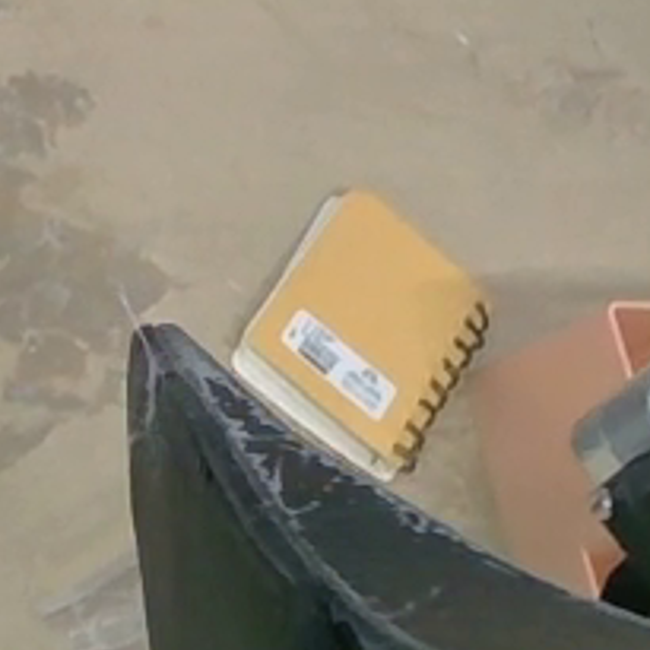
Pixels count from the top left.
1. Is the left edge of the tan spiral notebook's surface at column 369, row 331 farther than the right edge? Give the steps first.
Normal (right, down, forward): [0.49, -0.39, -0.78]
Result: nope
